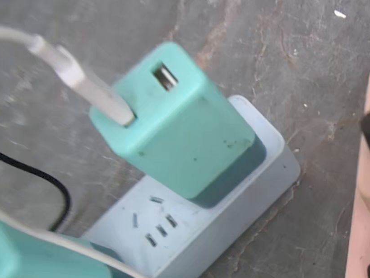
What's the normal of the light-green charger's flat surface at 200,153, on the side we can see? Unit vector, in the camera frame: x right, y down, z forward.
x=0.38, y=0.52, z=-0.77
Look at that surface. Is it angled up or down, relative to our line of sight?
down
